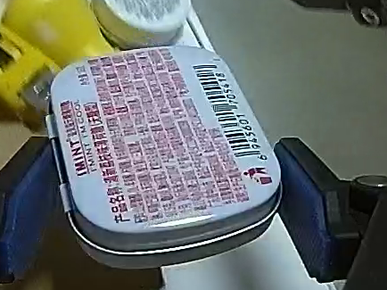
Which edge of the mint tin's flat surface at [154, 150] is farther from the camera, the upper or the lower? The upper edge.
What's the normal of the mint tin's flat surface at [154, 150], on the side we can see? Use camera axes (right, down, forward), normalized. x=0.06, y=-0.66, z=-0.75
